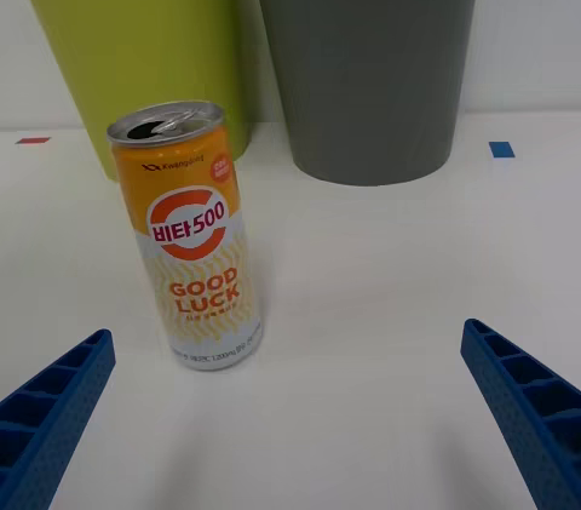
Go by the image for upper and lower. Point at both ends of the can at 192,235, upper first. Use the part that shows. 163,104 and 222,367
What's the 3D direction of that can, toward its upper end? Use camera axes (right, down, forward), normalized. [-0.08, -0.80, -0.59]
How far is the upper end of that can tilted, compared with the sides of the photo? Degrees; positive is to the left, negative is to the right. 13
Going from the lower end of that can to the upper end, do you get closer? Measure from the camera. Yes.
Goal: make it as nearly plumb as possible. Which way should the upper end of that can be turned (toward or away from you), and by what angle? Turn it 1° away from me.
